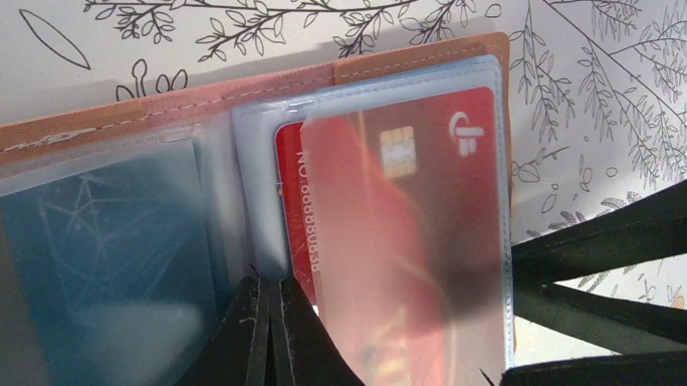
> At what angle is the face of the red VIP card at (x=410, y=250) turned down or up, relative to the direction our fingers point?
15° up
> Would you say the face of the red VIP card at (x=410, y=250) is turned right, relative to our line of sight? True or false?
true
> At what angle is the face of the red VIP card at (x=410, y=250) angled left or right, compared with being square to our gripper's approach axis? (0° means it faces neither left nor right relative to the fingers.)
19° right
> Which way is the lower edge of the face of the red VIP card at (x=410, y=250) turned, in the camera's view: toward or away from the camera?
away from the camera
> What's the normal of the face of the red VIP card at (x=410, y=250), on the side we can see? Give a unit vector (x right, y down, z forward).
[0.47, 0.25, -0.85]
